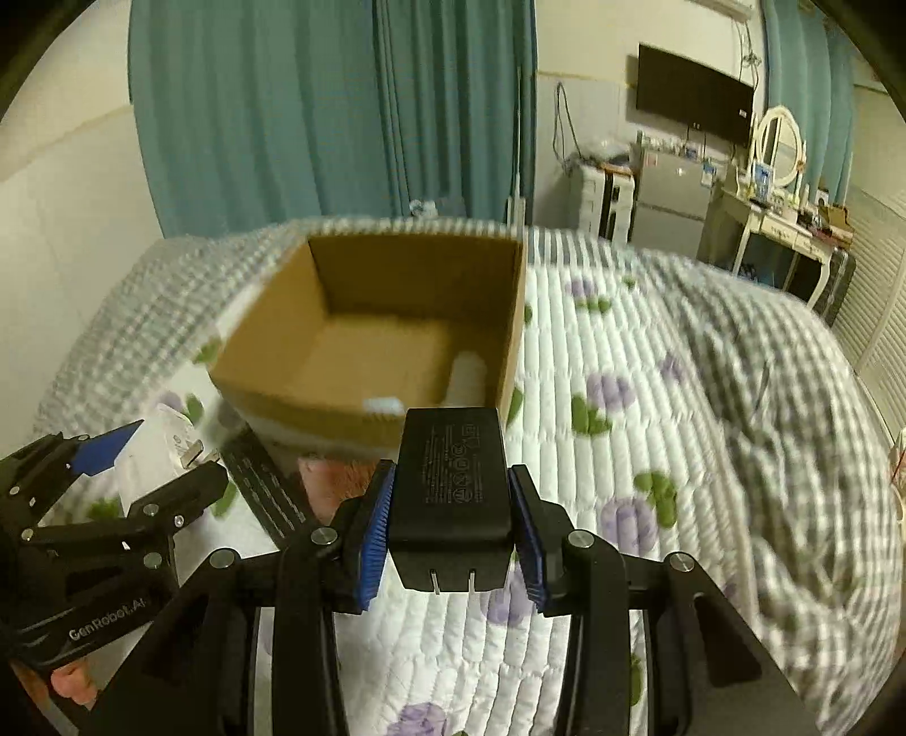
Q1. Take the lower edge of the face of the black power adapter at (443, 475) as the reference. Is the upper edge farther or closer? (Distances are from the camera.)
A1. Farther

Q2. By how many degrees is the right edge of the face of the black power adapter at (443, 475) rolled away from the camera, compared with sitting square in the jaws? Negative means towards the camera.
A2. 0

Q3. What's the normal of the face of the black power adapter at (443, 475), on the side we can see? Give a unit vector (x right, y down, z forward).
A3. (0.01, -0.81, -0.59)

